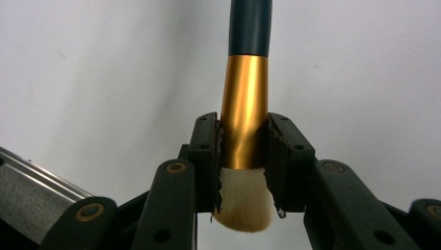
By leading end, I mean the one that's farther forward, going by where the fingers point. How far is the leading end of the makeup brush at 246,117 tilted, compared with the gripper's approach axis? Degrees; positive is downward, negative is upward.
-73

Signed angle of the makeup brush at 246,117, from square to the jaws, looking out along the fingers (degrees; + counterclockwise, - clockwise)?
-3

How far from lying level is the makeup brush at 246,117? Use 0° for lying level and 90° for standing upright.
13 degrees.

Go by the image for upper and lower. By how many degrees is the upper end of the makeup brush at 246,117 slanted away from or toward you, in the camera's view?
Away by 2 degrees.

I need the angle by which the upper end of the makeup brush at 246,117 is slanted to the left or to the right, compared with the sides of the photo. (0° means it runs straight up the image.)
Right by 3 degrees.

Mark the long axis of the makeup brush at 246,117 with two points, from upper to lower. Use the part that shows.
251,0 and 240,231

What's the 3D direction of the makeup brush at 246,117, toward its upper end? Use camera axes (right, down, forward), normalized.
[0.05, -1.00, -0.01]

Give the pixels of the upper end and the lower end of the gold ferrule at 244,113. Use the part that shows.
248,56 and 241,169

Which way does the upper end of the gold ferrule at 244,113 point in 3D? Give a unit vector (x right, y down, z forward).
[0.06, -1.00, 0.00]

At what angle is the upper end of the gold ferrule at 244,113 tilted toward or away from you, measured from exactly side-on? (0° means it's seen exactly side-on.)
Away by 4 degrees.

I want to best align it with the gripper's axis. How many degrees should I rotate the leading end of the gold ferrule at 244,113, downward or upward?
Turn it down by 72 degrees.

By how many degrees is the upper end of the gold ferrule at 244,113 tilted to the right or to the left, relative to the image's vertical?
Right by 4 degrees.

